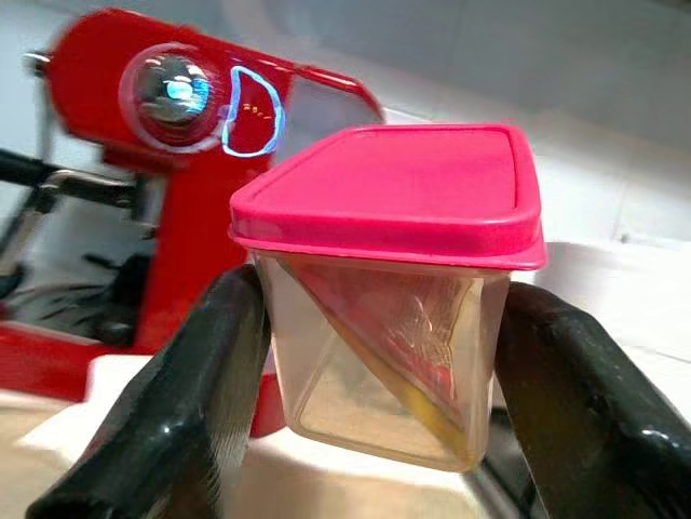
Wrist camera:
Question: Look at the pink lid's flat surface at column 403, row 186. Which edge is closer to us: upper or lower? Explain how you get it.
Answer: Normal (right, down, forward): (-0.07, -0.91, -0.42)
Result: Lower.

